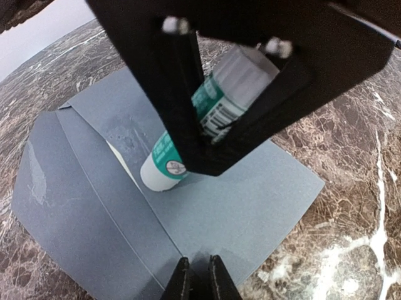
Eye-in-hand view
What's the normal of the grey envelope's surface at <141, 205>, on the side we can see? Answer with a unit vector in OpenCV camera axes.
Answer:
x=-0.08, y=-0.61, z=-0.79
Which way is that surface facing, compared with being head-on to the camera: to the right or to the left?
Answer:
left
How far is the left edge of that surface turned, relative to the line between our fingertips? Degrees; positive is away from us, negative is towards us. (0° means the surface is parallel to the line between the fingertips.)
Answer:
4
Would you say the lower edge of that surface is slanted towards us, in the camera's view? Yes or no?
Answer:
yes
